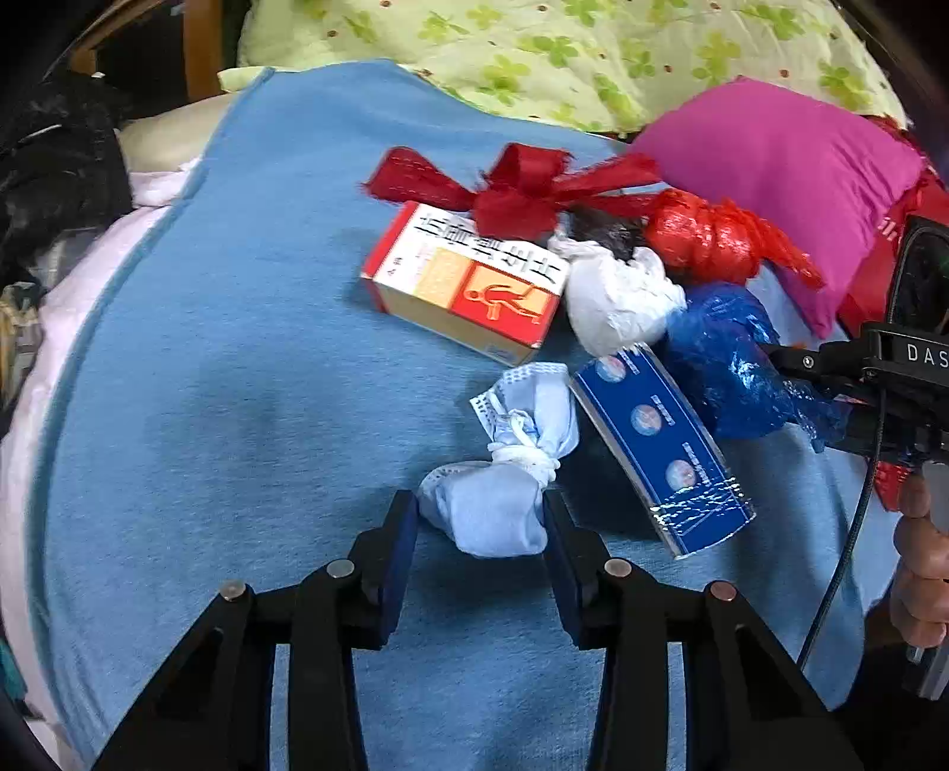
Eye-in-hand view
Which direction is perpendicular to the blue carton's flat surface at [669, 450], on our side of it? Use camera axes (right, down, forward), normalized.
[-0.16, -0.48, -0.86]
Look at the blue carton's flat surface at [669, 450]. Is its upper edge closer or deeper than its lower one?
Deeper.
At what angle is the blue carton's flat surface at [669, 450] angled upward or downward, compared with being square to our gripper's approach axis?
Upward by 41°.
